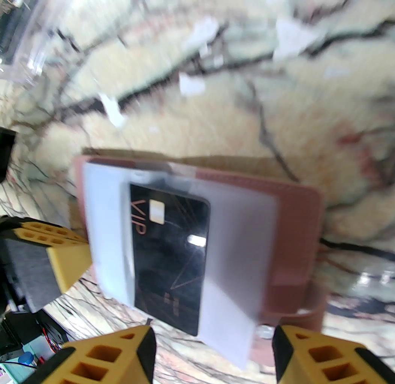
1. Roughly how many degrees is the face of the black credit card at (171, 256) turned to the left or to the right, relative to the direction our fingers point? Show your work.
Normal (right, down, forward): [-0.51, 0.18, -0.84]
Fingers: [0.07, -0.45, 0.89]
Result: 27 degrees left.
